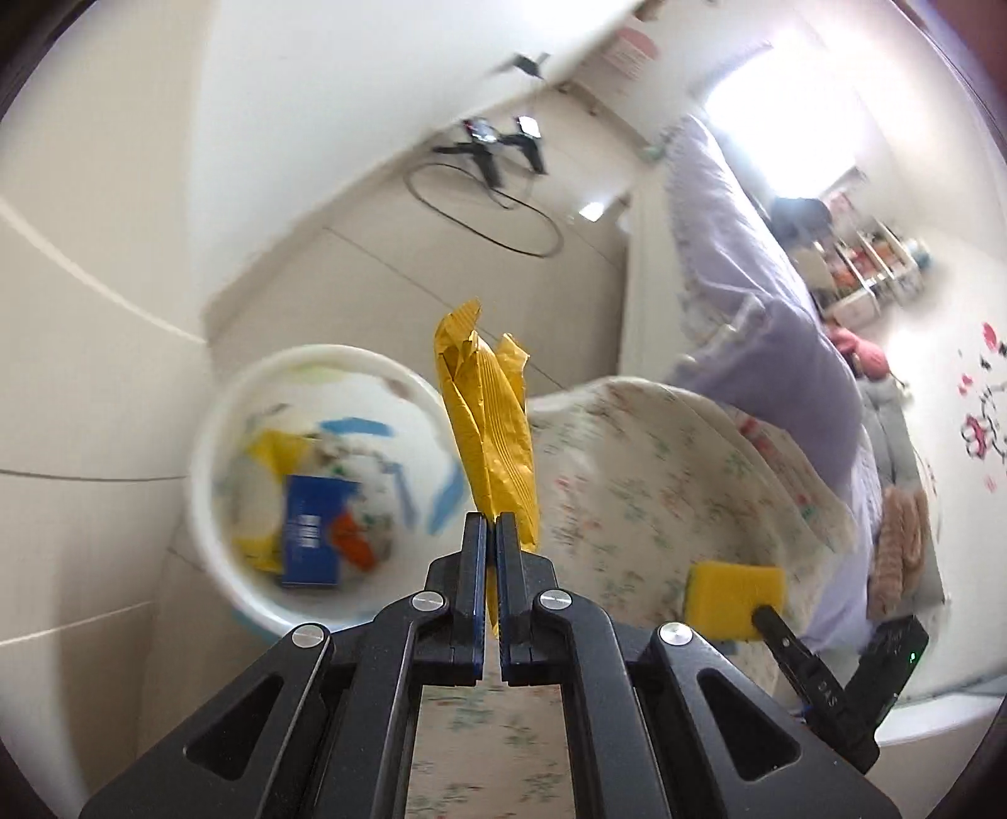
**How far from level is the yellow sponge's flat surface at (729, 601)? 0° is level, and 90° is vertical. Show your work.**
Normal (right, down, forward): [-0.18, -0.43, -0.88]
Up: [0.54, -0.34, -0.77]
Result: 43°.

